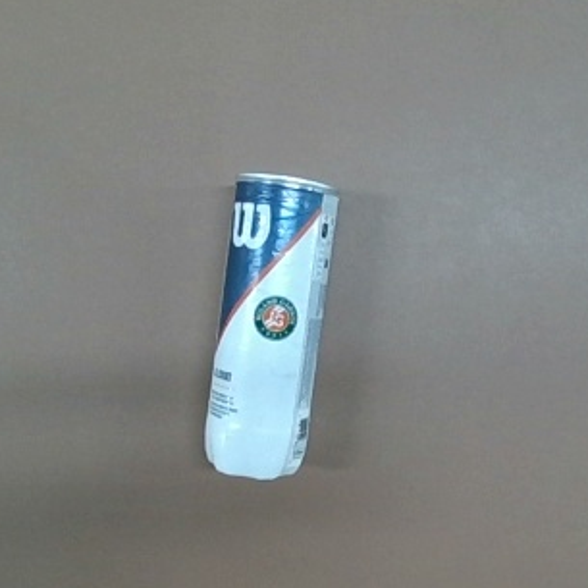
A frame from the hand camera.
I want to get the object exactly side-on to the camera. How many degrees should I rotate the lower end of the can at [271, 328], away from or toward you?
Turn it 4 degrees toward me
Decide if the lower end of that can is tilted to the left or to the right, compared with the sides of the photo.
Left
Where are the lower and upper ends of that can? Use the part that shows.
[247, 476] and [296, 177]
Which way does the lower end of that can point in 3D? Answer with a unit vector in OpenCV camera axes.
(-0.17, 0.99, 0.01)
